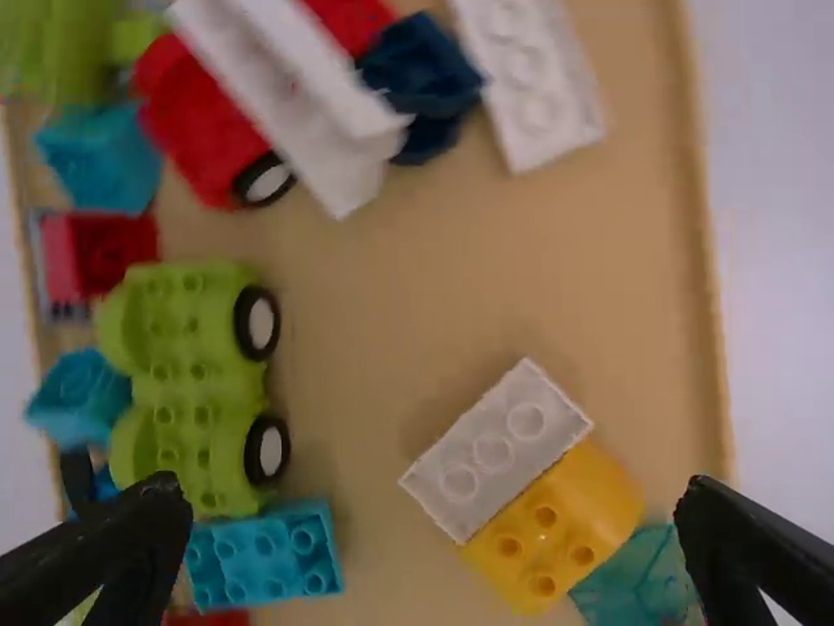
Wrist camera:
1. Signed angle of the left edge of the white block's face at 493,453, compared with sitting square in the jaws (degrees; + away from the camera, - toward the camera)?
13
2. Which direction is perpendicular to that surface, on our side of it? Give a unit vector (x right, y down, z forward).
[-0.25, 0.02, -0.97]
